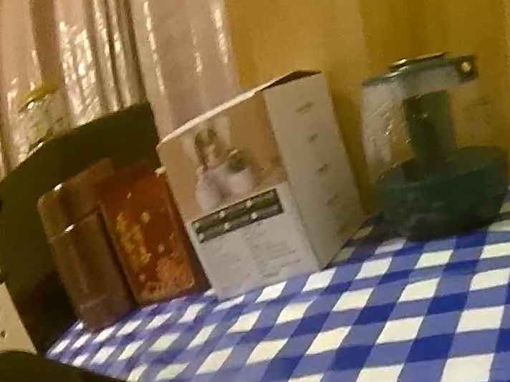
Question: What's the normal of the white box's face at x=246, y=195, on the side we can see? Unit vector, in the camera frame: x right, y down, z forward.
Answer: x=-0.48, y=0.29, z=-0.83

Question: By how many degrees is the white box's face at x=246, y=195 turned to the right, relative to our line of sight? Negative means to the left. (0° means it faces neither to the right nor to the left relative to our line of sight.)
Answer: -31

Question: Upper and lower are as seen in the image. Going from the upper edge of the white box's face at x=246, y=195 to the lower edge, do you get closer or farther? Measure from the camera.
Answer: Farther.

